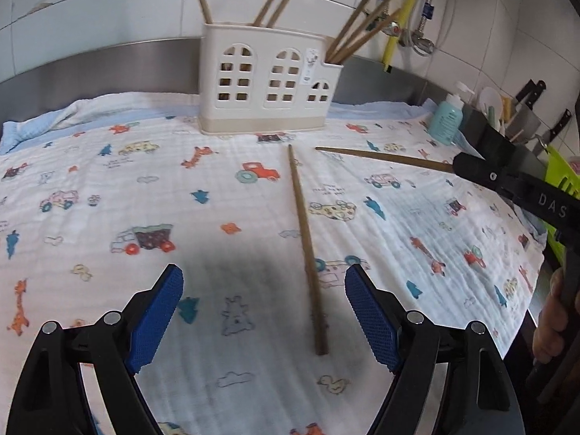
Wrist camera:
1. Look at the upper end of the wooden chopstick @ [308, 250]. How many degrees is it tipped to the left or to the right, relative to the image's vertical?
9° to the left
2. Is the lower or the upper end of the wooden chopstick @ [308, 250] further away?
the upper end
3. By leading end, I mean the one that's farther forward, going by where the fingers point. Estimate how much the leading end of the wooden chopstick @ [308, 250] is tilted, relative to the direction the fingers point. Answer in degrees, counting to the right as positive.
-1
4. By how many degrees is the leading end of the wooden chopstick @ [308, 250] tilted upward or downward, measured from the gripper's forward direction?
29° upward
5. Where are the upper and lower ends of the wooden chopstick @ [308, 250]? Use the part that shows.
[288, 144] and [322, 355]
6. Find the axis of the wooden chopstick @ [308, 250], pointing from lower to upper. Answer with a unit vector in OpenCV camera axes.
[-0.10, -0.75, 0.66]
